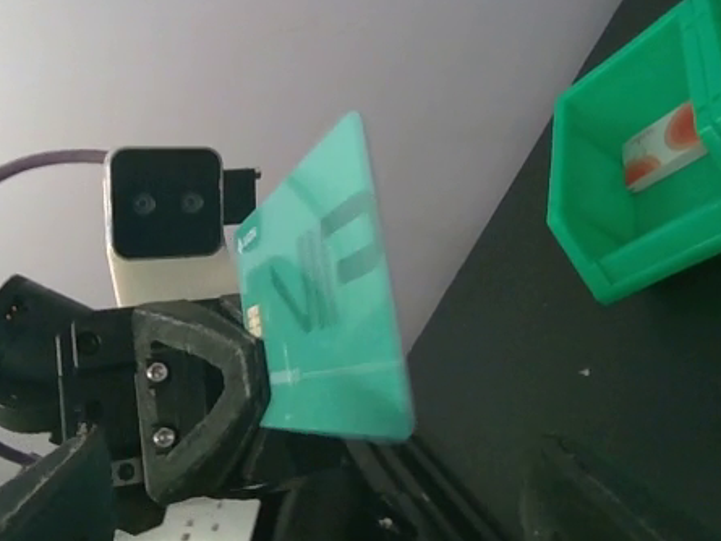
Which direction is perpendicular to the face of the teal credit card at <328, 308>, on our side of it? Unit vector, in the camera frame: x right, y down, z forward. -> x=-0.89, y=0.04, z=-0.46
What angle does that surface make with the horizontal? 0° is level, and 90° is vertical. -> 32 degrees.
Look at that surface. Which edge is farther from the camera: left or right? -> The left edge.
